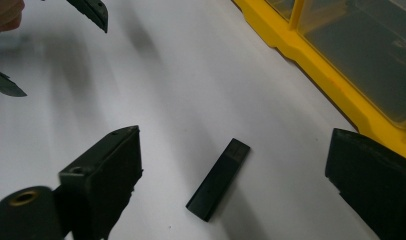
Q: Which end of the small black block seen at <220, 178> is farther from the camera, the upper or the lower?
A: The upper end.
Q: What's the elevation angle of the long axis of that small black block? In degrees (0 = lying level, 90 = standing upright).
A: 0 degrees.
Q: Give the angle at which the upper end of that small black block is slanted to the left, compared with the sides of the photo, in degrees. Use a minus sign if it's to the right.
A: -32
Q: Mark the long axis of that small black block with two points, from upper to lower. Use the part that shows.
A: <242, 142> and <196, 216>
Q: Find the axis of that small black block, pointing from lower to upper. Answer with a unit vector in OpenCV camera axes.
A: x=0.56, y=-0.76, z=0.33
